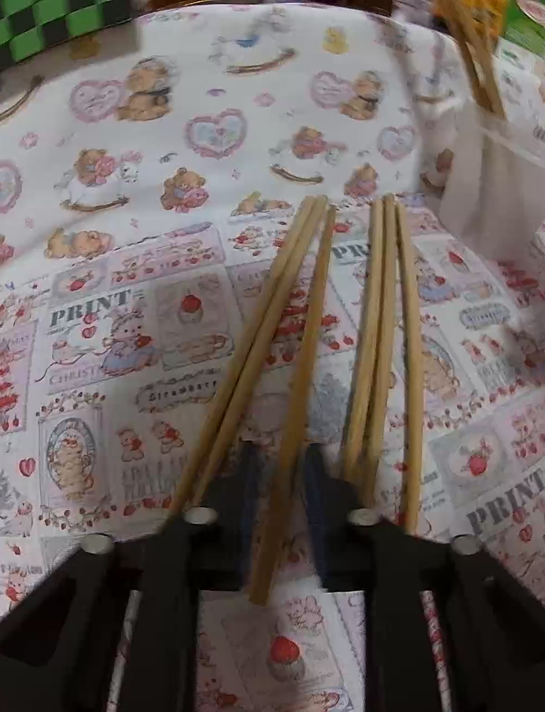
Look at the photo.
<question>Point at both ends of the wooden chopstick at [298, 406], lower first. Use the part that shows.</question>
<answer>[258, 604] and [331, 206]</answer>
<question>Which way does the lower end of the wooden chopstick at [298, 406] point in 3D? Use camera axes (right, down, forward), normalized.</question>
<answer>(-0.20, 0.82, -0.53)</answer>
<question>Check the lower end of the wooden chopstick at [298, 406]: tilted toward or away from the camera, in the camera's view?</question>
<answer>Toward.</answer>
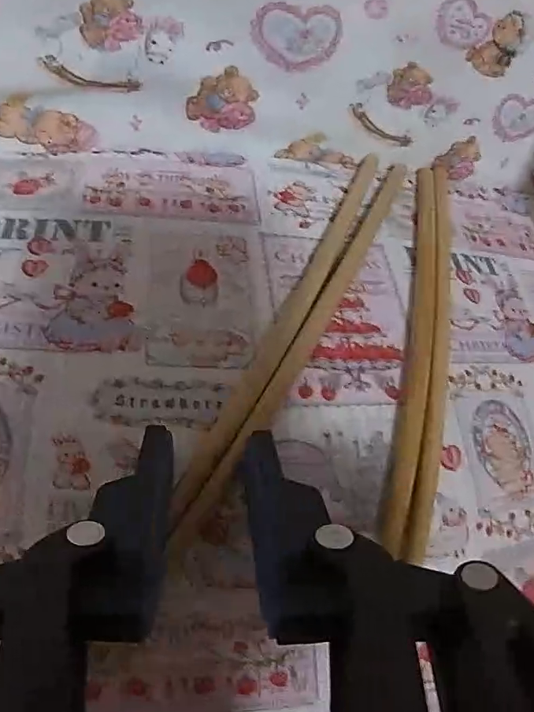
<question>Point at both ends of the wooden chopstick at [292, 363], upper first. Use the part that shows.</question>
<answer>[401, 165] and [169, 553]</answer>
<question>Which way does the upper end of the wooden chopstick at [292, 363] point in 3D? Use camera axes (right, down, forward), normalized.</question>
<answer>(0.45, -0.70, 0.56)</answer>
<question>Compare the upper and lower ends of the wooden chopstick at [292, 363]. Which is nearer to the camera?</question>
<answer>The lower end.</answer>
